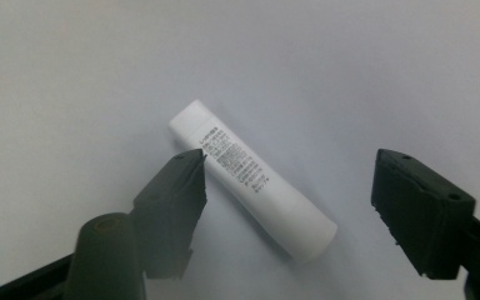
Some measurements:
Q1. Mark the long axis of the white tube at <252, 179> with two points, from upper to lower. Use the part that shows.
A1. <185, 108> and <321, 253>

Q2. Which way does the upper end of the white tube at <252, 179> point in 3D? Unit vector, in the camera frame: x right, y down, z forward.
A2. x=-0.67, y=-0.72, z=0.17

